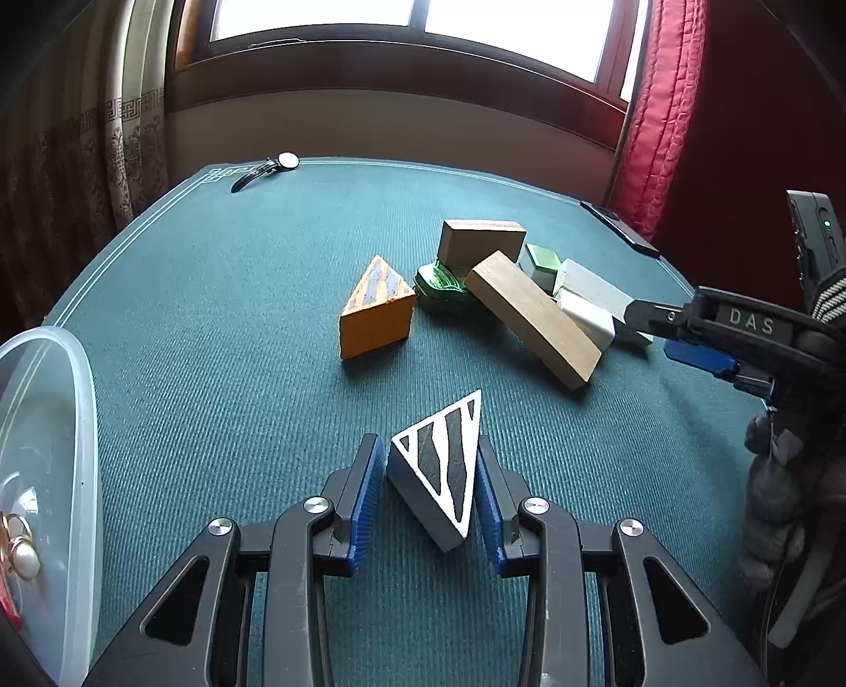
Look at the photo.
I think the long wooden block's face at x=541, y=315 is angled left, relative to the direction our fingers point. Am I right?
No.
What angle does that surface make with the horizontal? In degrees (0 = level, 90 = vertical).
17 deg.
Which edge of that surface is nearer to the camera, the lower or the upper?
The lower edge.
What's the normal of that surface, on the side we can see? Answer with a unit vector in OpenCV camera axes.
[0.28, -0.46, -0.84]
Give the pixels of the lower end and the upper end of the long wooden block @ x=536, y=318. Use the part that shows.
x=590, y=377 and x=479, y=262
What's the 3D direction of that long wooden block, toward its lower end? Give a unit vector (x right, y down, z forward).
[0.69, 0.71, -0.15]
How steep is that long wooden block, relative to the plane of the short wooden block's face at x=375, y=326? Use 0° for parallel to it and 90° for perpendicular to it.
67 deg.
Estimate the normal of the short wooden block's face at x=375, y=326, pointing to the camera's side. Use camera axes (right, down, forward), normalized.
[0.57, 0.63, -0.53]
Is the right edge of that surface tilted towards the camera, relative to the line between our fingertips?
No.
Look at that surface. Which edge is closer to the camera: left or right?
The left edge.
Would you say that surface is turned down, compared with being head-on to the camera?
Yes.
